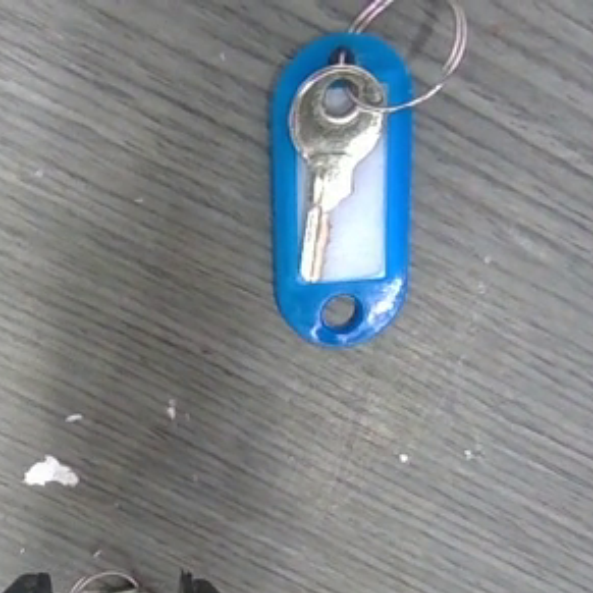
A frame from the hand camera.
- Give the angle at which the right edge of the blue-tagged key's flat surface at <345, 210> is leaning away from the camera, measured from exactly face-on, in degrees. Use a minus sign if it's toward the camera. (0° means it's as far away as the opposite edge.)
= 9
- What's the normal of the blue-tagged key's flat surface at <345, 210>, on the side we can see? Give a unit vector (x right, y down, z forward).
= (0.10, 0.20, -0.97)
